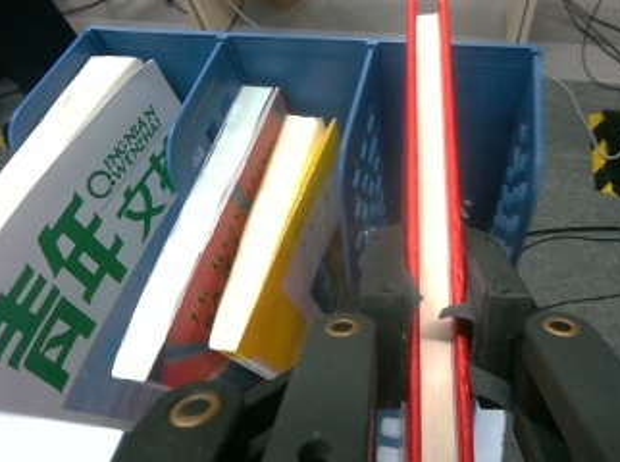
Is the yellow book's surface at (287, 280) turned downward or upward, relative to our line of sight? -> Down.
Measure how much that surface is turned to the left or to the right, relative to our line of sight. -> 66 degrees right.
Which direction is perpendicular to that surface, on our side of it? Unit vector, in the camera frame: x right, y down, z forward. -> (0.91, 0.17, -0.38)
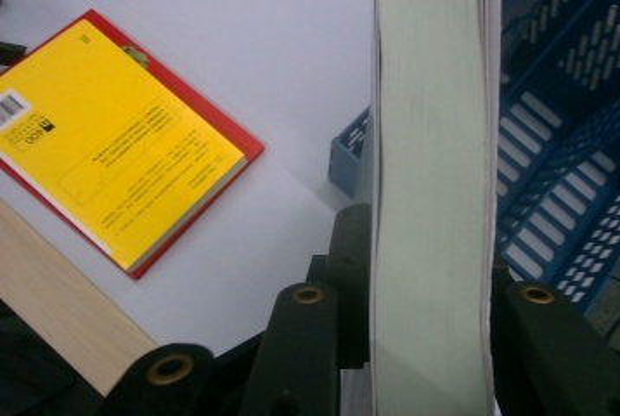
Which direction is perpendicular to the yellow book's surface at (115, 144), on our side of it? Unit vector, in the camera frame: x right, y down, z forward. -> (-0.02, -0.25, -0.97)
